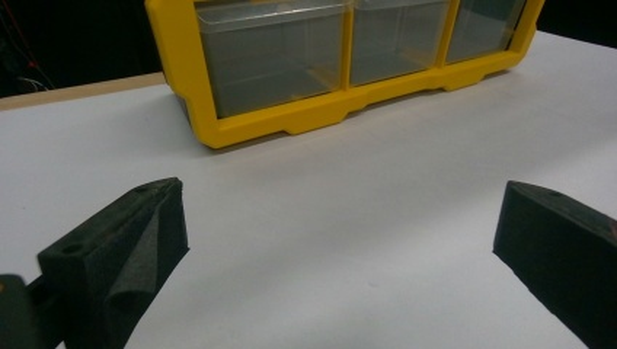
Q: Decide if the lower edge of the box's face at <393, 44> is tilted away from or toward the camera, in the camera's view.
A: away
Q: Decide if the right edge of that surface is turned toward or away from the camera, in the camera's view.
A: away
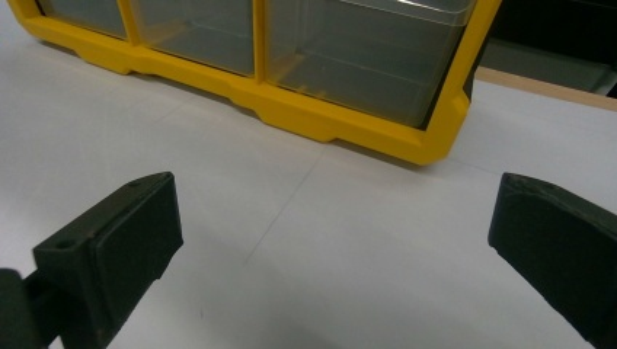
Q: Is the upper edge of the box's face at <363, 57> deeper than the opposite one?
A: no
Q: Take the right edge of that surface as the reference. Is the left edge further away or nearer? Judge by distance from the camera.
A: further away
